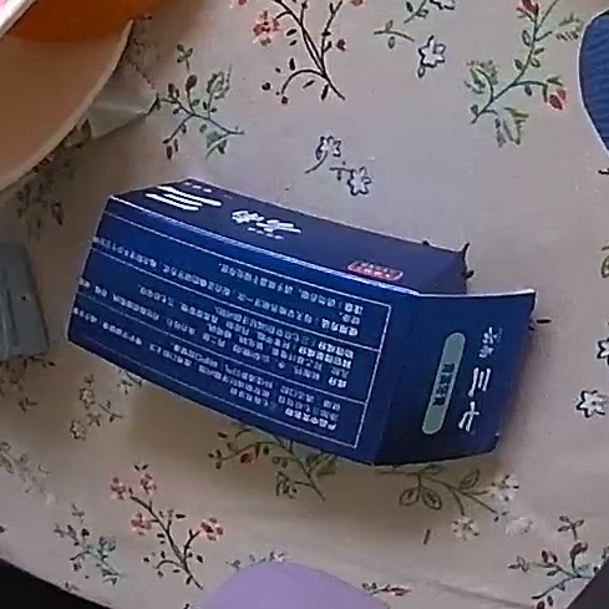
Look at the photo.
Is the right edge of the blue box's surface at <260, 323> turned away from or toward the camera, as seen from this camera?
toward
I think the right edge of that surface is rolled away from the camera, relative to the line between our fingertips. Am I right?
no
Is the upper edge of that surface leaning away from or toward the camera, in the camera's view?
toward
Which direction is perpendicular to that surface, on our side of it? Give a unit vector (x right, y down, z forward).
(-0.45, 0.17, -0.88)
